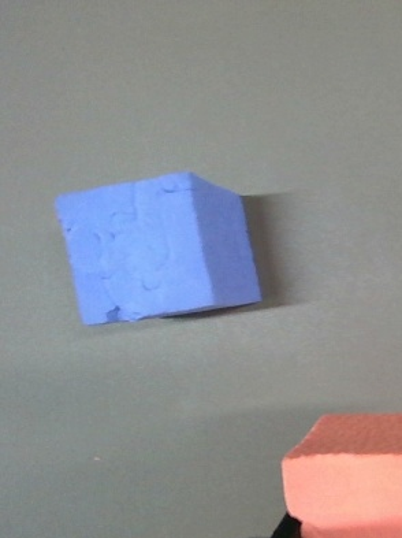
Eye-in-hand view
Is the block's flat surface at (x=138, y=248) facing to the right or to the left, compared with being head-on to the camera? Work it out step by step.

Normal (right, down, forward): (-0.43, -0.01, -0.90)
Result: left

